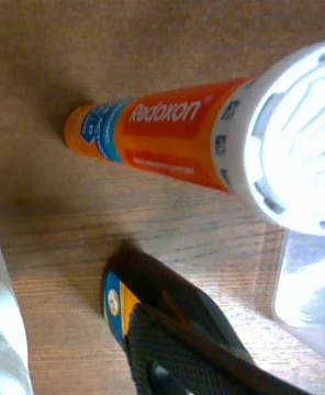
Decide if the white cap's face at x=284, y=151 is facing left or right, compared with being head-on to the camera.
right
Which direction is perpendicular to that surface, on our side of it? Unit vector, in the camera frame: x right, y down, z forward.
[0.42, 0.17, -0.89]
